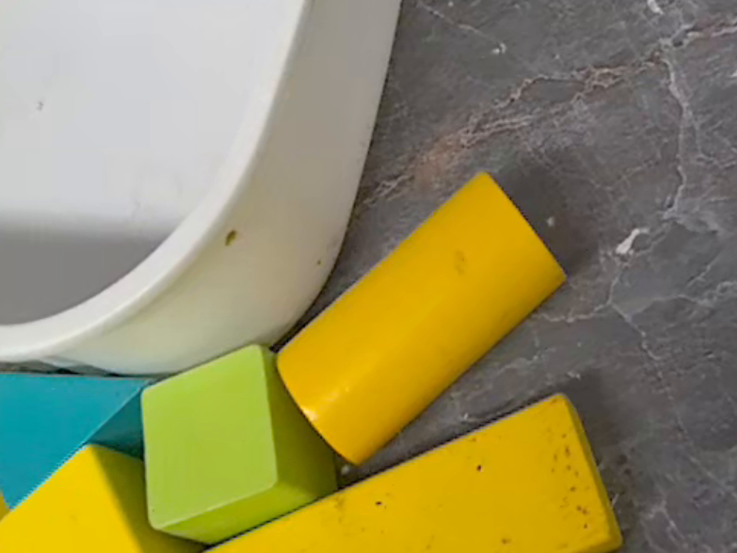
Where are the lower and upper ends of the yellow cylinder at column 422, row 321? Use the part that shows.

column 315, row 428 and column 525, row 217

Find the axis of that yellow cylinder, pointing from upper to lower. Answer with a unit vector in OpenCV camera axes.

[-0.73, 0.68, 0.10]

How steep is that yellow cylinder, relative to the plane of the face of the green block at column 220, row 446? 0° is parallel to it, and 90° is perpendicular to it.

2°.

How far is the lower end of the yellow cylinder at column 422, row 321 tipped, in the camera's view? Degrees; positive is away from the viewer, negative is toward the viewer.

5

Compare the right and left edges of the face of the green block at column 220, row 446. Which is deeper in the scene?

Left.

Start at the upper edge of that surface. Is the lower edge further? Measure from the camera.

Nope.

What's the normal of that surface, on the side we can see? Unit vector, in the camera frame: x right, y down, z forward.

[-0.39, -0.35, -0.85]

